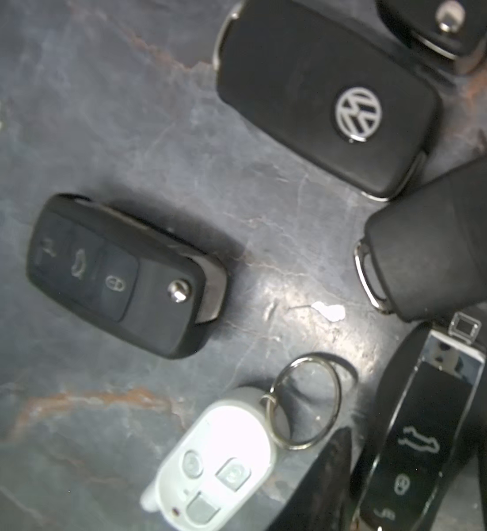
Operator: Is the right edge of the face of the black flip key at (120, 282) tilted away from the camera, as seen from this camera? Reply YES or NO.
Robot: NO
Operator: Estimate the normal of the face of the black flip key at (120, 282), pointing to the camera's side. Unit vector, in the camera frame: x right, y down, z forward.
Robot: (-0.59, 0.04, -0.81)
